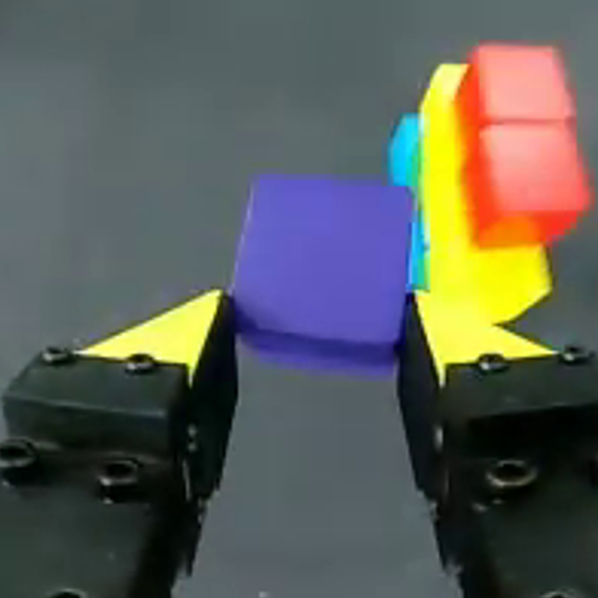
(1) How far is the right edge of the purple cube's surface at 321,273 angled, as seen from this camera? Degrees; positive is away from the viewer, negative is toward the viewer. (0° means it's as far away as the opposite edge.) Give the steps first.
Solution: Normal (right, down, forward): x=-0.05, y=-0.27, z=-0.96
Result: -1
